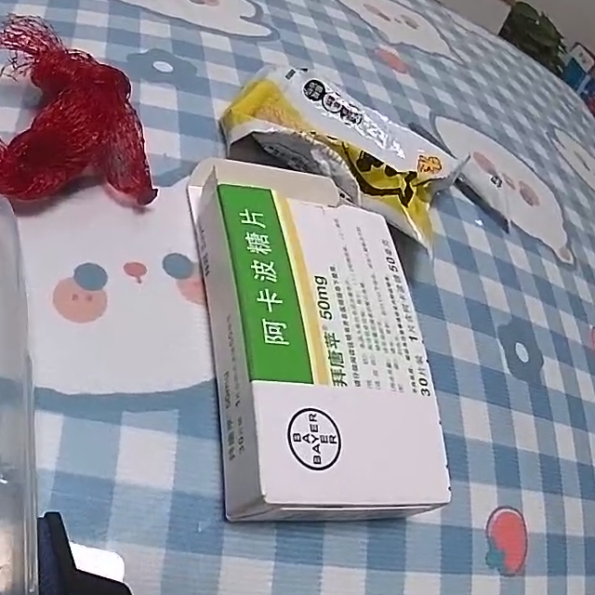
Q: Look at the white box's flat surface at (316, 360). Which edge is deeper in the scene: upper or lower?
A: the upper edge
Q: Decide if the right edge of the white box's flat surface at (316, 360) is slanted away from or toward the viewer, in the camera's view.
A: away from the viewer
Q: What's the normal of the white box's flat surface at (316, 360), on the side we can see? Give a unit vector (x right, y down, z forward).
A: x=0.43, y=-0.53, z=-0.73
